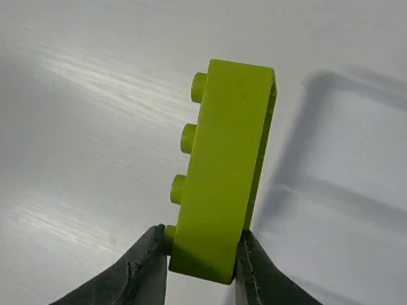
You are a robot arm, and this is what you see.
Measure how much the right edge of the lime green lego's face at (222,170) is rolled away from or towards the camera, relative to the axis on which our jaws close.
3 degrees towards
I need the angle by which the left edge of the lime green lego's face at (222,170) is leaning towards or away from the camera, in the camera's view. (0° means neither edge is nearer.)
3 degrees away
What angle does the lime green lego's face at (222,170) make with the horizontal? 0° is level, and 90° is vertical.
7 degrees
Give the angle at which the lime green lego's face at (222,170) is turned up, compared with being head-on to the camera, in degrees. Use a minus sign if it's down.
1
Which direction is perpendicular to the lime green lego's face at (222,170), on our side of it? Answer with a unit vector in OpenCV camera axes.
[-0.10, -0.05, -0.99]
